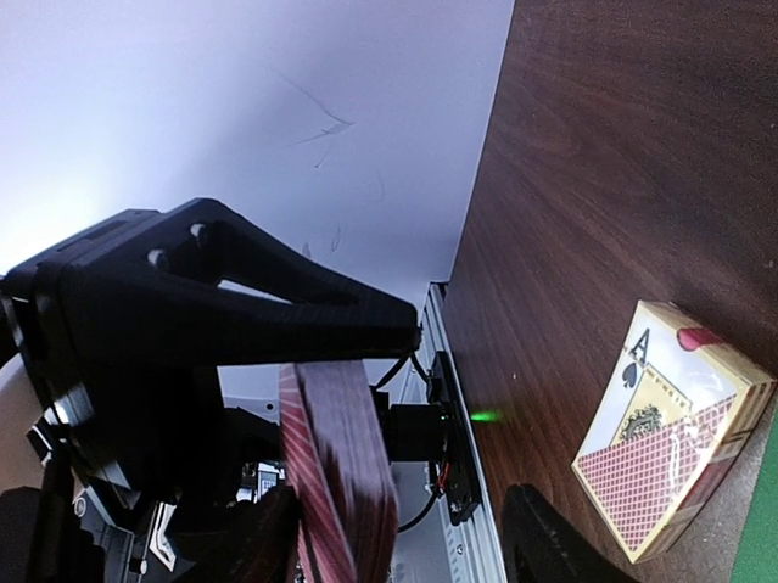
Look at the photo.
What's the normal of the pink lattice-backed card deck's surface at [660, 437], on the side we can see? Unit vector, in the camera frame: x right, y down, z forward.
[-0.99, -0.06, -0.16]

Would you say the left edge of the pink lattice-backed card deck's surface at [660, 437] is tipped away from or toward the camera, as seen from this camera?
away from the camera

